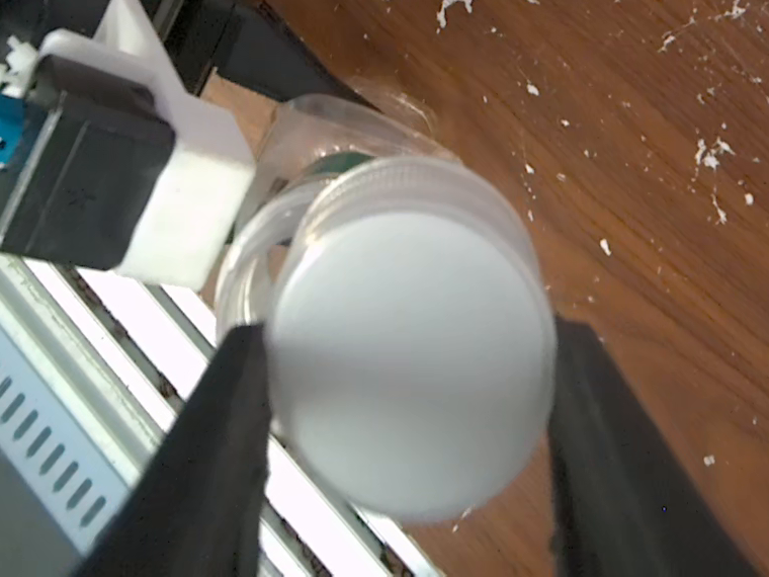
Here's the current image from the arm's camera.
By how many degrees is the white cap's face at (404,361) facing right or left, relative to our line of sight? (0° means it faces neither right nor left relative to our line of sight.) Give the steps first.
Normal (right, down, forward): (0.00, 0.44, -0.90)
Result: right by 1°
